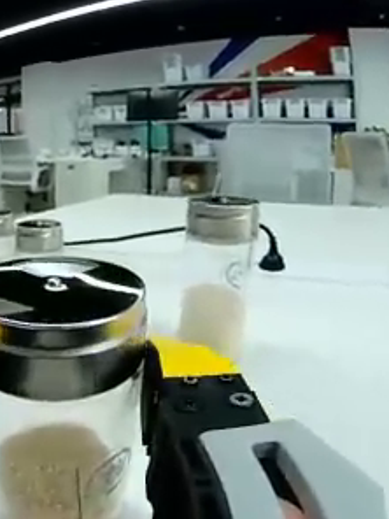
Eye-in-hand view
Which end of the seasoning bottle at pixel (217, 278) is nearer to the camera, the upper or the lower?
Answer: Upper.
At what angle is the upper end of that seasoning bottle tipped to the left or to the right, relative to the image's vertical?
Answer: Right by 8 deg.
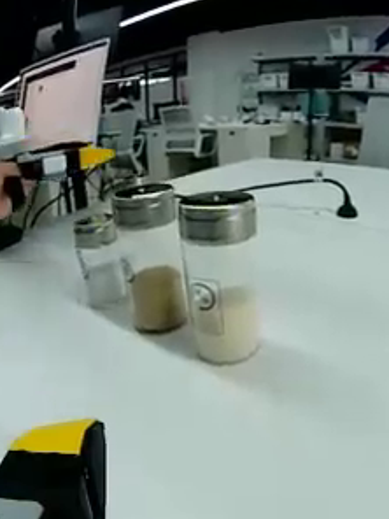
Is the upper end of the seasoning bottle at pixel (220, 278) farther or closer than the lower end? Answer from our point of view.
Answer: Closer.
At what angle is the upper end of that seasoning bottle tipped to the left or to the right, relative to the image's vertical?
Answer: Left by 5 deg.
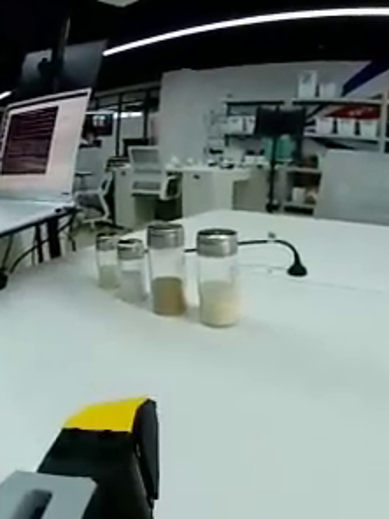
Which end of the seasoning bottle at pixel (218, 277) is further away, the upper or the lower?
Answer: Lower.
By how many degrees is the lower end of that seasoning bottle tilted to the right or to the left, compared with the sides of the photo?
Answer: Right by 3 deg.
